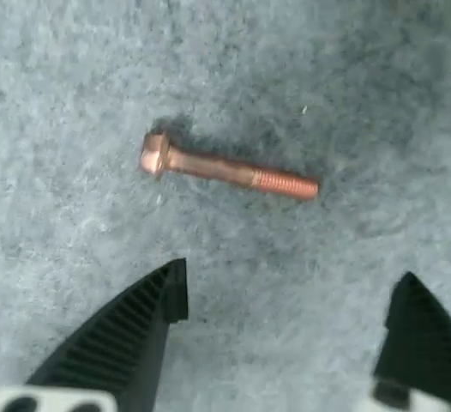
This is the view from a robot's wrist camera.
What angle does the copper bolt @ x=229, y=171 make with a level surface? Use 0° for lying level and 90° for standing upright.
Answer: 1°
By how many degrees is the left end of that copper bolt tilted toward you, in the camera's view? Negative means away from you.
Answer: 12
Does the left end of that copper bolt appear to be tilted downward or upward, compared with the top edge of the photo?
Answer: upward
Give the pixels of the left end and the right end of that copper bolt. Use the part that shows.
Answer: x=141, y=153 and x=318, y=190
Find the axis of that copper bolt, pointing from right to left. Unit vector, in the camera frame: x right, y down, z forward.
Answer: (-0.96, -0.19, -0.20)
